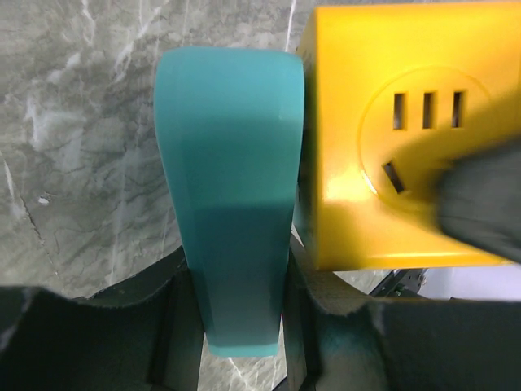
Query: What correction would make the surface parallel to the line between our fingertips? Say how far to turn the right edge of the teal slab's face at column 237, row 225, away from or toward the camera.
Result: Turn it 3° toward the camera
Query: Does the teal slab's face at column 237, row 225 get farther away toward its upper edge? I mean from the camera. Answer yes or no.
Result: No
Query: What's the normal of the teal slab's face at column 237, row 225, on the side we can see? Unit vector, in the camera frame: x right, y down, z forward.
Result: x=0.04, y=0.64, z=-0.77
